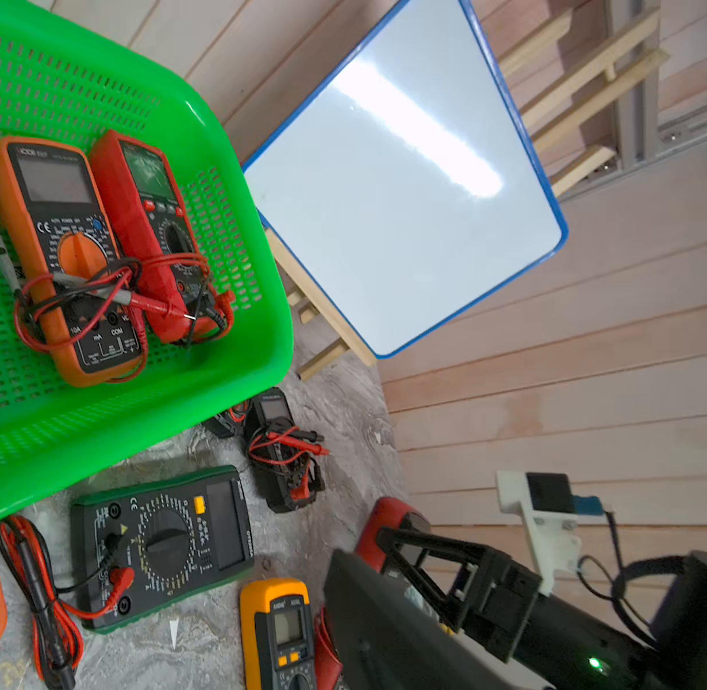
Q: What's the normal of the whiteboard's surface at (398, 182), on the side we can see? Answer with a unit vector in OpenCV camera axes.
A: (0.35, 0.54, -0.76)
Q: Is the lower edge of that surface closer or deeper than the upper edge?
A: Deeper
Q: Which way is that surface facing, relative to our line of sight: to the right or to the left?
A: Right
